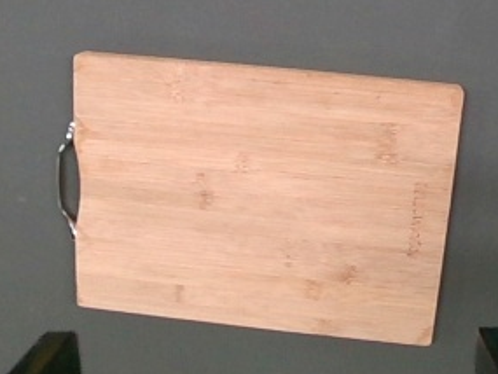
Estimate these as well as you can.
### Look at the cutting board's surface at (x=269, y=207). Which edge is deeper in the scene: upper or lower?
The lower edge

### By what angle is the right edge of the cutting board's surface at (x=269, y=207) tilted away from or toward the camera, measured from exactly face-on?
10 deg toward the camera

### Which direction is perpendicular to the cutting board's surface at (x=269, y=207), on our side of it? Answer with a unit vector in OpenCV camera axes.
x=-0.18, y=0.32, z=-0.93

